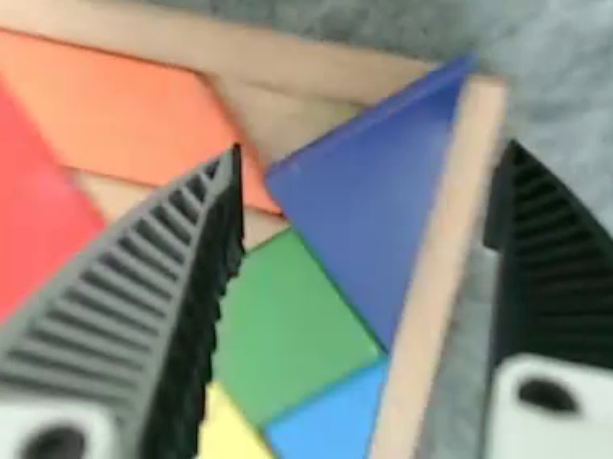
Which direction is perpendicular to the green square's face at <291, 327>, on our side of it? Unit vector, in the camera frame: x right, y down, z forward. x=-0.10, y=0.46, z=-0.88
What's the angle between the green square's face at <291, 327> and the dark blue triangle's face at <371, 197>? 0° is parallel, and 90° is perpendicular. 3 degrees
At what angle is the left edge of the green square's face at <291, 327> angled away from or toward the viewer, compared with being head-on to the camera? Away by 8 degrees
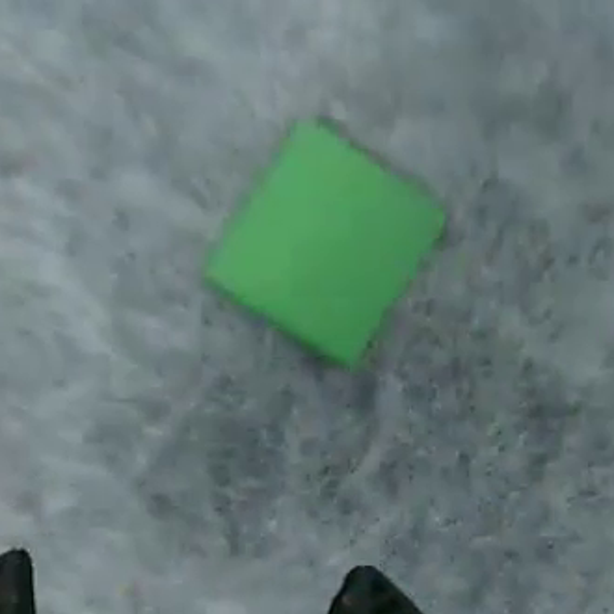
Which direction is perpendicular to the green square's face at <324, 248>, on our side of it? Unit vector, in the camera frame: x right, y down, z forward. x=0.35, y=0.00, z=-0.94
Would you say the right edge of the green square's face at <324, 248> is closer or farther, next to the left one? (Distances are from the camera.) Farther
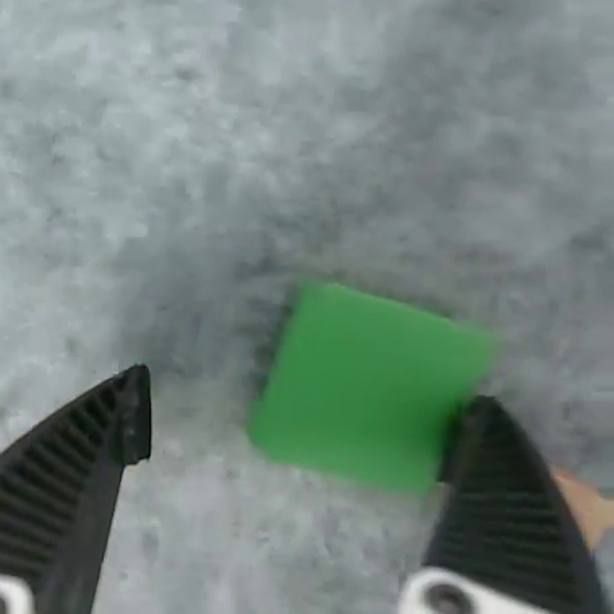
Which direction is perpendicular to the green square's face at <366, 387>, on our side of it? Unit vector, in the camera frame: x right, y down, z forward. x=0.16, y=0.19, z=-0.97
